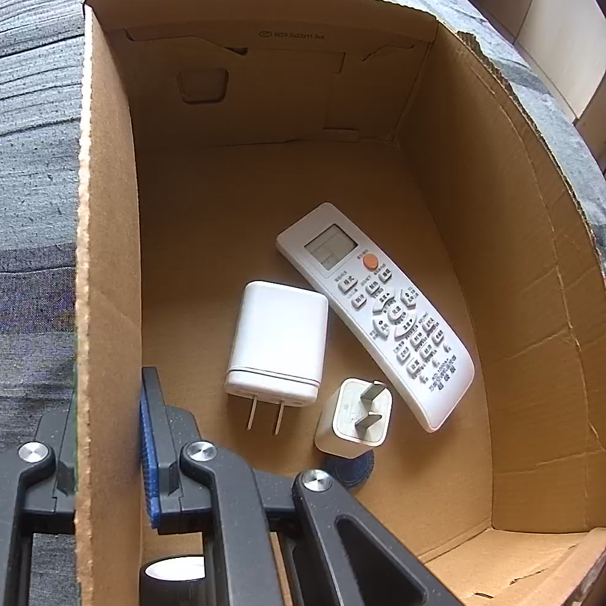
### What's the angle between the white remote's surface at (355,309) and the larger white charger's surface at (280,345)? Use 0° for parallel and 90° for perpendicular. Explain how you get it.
Normal (right, down, forward): (0.20, -0.44, -0.87)
Other normal: (0.28, -0.39, -0.88)
Result: 5°

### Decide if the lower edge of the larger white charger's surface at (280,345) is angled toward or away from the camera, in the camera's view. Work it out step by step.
Normal (right, down, forward): (0.28, -0.39, -0.88)
Result: toward

